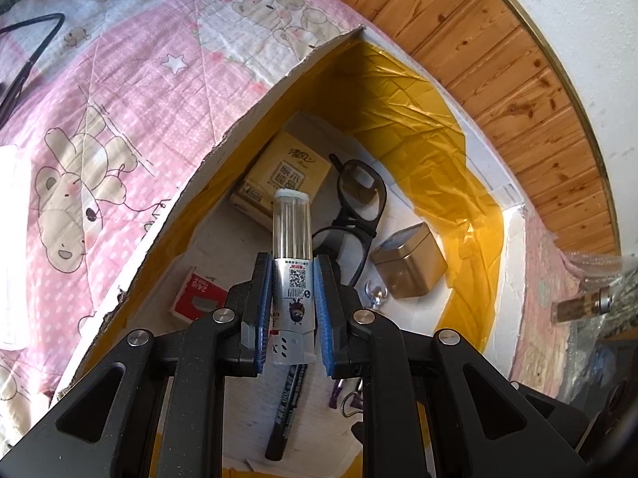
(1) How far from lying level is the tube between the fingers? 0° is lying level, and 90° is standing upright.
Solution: 8°
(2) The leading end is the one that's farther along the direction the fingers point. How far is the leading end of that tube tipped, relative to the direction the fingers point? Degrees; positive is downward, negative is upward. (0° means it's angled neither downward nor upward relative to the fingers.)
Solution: -45
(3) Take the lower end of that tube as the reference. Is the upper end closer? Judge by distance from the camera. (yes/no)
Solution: no
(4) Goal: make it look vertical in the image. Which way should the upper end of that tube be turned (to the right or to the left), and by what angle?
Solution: turn it right by 2°
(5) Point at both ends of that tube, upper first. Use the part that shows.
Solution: (x=290, y=188) and (x=295, y=364)
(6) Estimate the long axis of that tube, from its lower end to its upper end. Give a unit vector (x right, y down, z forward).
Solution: (-0.06, -0.94, 0.33)
